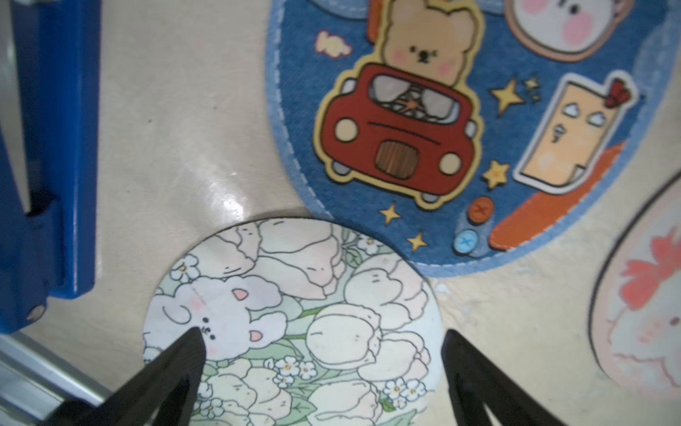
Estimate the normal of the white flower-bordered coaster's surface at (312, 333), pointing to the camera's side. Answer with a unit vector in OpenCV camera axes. (0.07, 0.32, -0.94)
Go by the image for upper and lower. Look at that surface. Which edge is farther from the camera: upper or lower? Lower
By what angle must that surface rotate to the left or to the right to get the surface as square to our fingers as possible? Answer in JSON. {"turn": "left", "degrees": 2}
